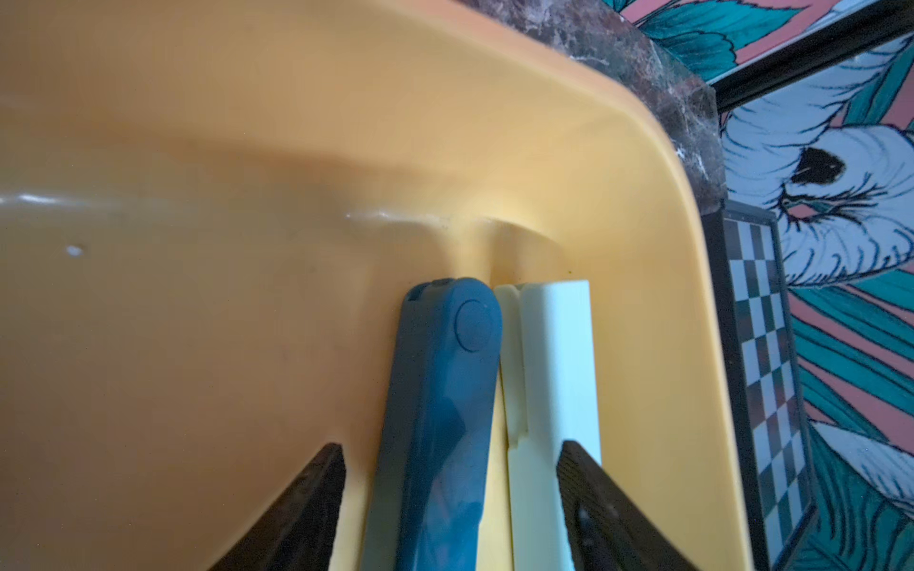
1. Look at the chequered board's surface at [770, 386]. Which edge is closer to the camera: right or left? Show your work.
Normal (right, down, forward): x=0.55, y=-0.09, z=-0.83
Result: Left
